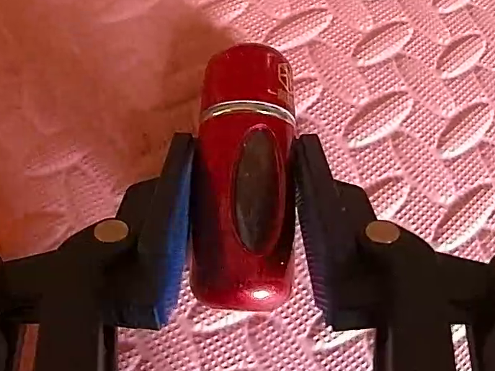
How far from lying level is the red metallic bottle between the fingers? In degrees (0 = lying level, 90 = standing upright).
3 deg
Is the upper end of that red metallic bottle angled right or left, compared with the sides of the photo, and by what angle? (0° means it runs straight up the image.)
Right by 1 deg
